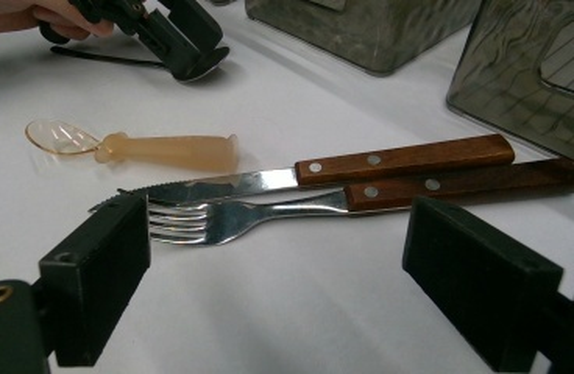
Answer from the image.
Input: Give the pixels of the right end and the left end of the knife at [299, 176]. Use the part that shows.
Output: [513, 146] and [120, 200]
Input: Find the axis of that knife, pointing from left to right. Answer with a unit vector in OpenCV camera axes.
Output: (0.99, -0.13, -0.04)
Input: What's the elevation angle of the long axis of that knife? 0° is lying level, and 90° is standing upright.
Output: 5 degrees
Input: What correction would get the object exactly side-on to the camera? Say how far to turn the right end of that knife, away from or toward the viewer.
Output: 0 degrees
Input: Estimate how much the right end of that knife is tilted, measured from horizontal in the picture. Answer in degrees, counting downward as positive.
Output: -8
